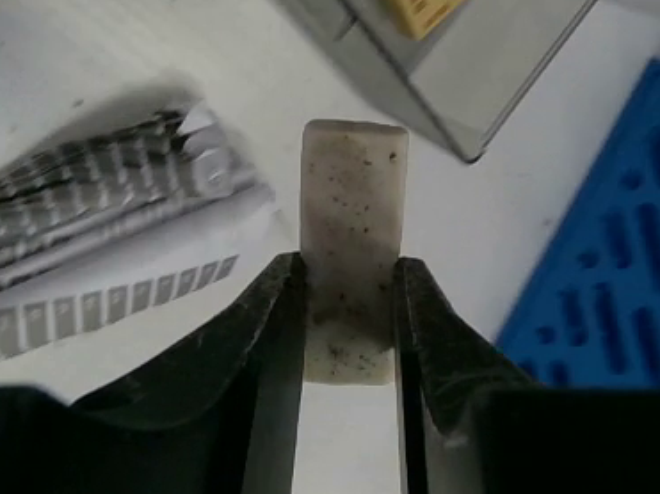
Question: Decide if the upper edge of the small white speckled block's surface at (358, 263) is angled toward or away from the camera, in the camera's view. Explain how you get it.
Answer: Normal (right, down, forward): [-0.02, 0.35, -0.94]
Result: Toward.

